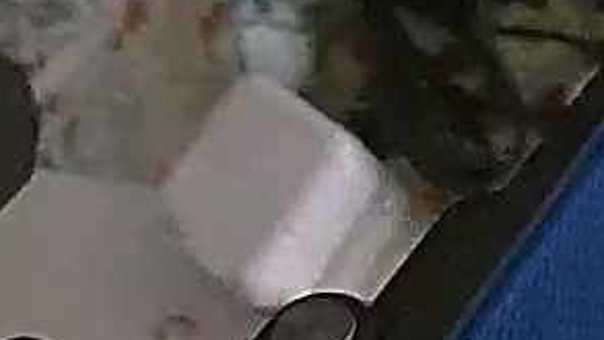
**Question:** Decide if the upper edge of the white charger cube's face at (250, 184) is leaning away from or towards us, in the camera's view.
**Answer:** Away from us

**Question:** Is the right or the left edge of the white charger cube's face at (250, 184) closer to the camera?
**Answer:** The right edge

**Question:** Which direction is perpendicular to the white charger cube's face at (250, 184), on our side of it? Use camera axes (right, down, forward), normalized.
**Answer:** [-0.54, -0.47, -0.70]

